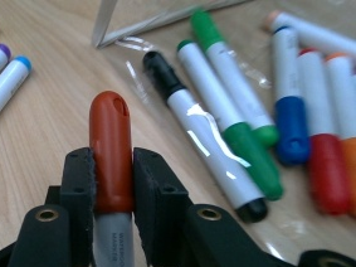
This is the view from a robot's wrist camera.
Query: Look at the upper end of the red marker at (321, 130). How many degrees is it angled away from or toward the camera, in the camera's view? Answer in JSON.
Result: {"direction": "away", "degrees": 43}
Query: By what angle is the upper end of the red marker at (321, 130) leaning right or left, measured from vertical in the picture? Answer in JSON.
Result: {"direction": "left", "degrees": 9}
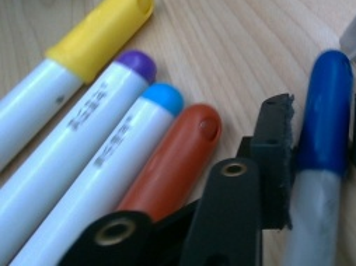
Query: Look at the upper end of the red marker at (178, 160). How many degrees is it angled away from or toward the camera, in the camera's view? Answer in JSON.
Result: {"direction": "away", "degrees": 5}
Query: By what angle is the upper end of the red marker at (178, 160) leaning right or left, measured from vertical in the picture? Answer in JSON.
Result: {"direction": "right", "degrees": 33}
